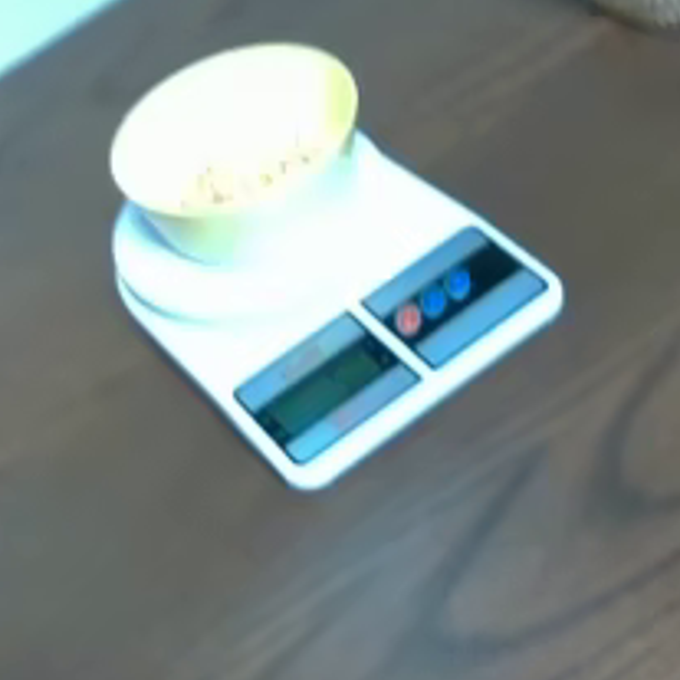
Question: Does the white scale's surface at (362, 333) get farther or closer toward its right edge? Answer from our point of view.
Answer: Closer.

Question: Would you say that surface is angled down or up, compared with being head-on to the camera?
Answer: Up.

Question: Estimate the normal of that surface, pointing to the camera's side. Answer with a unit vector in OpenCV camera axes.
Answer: [-0.16, -0.62, -0.77]

